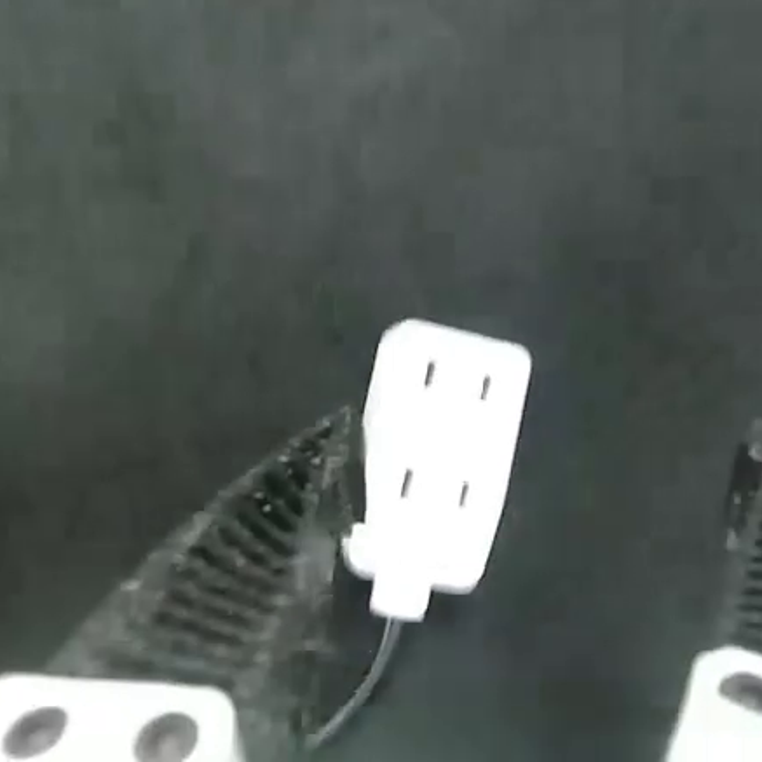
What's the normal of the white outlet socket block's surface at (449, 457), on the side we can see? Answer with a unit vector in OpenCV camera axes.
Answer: x=0.07, y=-0.05, z=-1.00
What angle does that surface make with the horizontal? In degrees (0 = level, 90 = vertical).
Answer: 3 degrees
